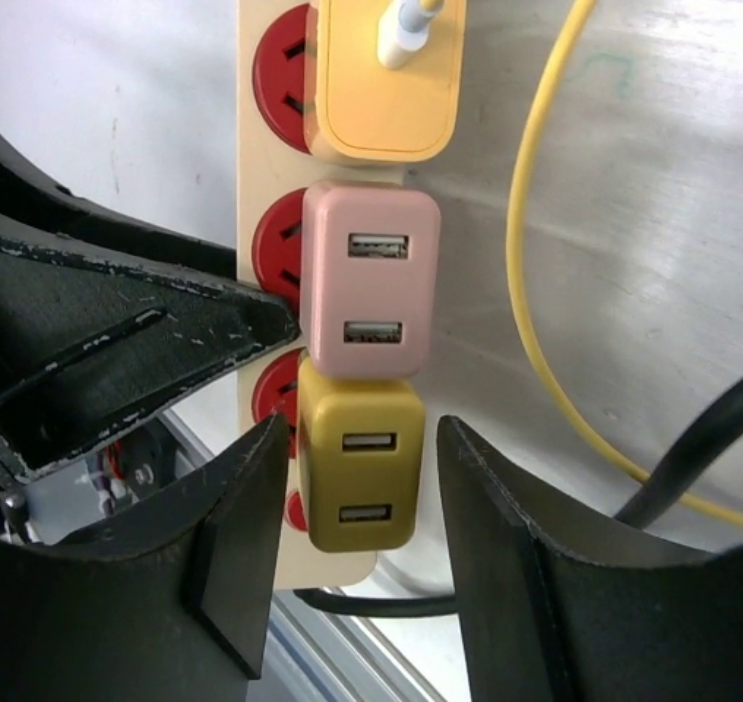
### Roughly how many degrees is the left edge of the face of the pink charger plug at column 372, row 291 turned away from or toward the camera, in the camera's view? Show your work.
Normal (right, down, forward): (0.14, 0.22, -0.97)
Result: Toward by 8 deg

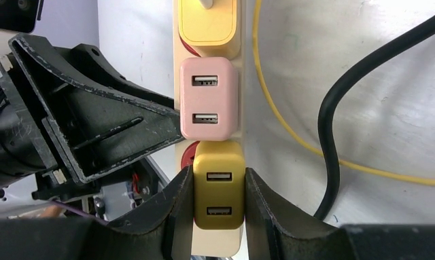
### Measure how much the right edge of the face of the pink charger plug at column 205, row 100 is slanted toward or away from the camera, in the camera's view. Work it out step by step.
Normal (right, down, forward): (-0.11, 0.09, -0.99)
Result: Toward by 9 deg

